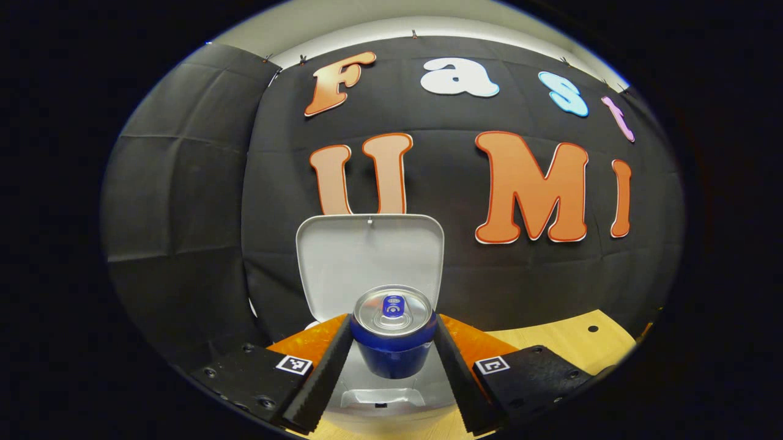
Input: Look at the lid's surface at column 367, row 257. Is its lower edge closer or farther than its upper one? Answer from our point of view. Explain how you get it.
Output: Normal (right, down, forward): x=0.14, y=0.16, z=-0.98
Result: farther
